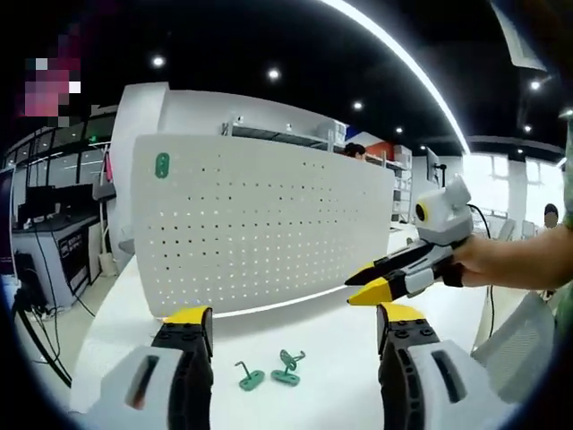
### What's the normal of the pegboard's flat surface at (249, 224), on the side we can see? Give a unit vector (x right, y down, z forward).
(0.45, 0.14, -0.88)

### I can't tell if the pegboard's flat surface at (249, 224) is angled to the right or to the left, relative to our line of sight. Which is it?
to the right

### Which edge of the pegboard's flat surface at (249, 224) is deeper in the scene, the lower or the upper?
the lower edge

